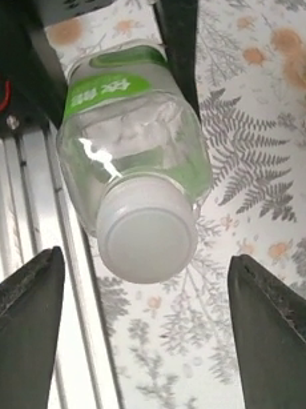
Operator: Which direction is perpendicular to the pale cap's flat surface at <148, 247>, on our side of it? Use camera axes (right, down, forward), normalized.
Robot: (0.10, 0.43, -0.90)
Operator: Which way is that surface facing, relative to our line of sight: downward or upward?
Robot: Down
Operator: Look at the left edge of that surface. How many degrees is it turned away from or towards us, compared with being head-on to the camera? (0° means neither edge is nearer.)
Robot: 6° towards
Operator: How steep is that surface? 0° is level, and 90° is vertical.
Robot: 48°
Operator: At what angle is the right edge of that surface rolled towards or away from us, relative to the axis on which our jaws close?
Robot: 6° away
